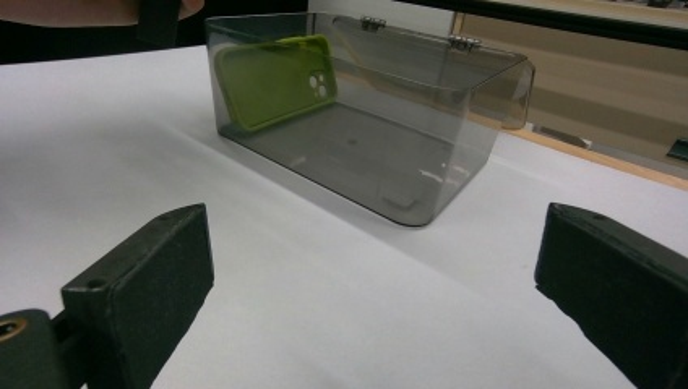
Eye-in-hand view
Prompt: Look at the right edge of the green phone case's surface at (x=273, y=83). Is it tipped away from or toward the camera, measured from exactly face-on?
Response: Toward the camera

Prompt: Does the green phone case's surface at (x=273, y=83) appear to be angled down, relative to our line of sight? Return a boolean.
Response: True

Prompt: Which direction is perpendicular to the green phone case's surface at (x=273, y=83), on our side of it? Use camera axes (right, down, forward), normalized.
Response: x=-0.59, y=0.41, z=-0.70

